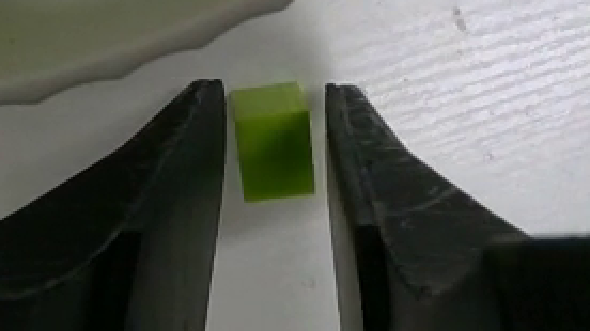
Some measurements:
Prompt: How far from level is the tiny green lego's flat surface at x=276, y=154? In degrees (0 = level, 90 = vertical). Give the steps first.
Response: Normal (right, down, forward): [0.07, 0.33, -0.94]
Up: [0.13, 0.40, -0.91]
Result: 6 deg

